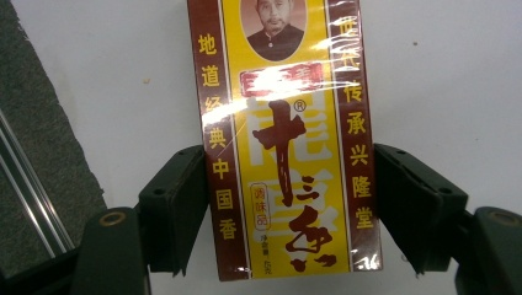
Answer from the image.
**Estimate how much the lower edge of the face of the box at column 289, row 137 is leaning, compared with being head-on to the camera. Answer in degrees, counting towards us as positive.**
0

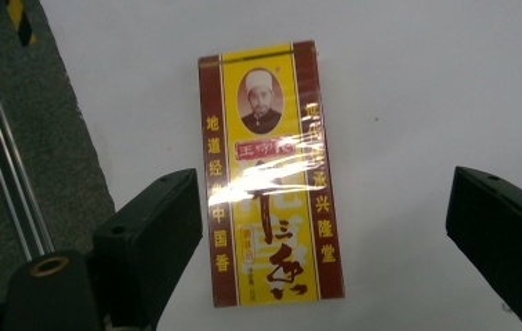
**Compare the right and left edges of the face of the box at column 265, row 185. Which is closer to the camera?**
the right edge

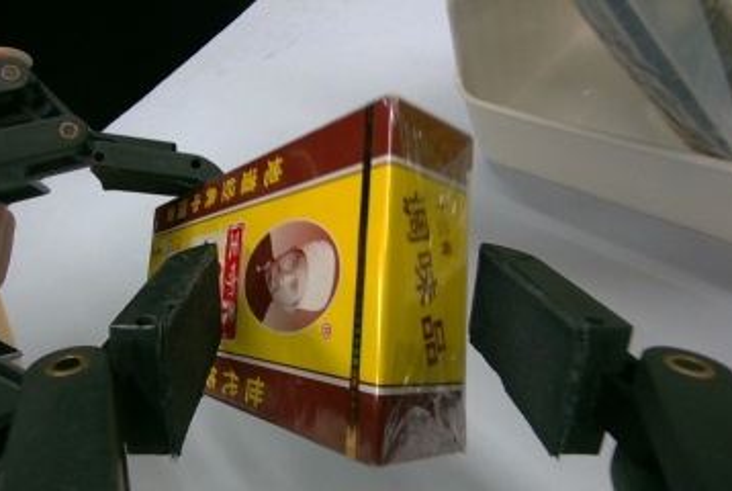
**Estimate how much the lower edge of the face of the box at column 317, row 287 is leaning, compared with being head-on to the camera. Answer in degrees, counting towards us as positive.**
8

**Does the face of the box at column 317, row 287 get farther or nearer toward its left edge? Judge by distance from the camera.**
farther

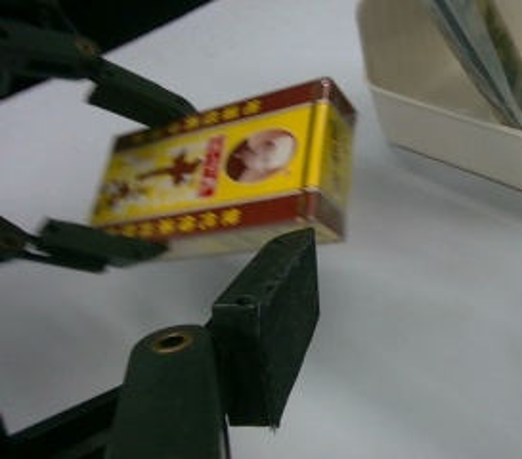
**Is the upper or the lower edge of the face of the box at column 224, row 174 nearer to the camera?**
the lower edge

